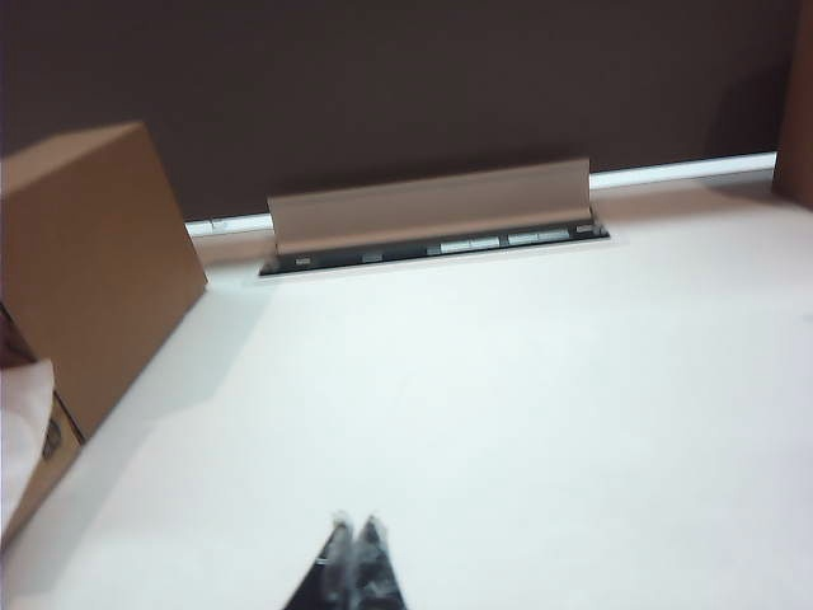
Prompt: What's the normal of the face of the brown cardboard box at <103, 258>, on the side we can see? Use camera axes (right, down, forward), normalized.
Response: (0.98, -0.11, -0.16)

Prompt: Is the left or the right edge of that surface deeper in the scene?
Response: right

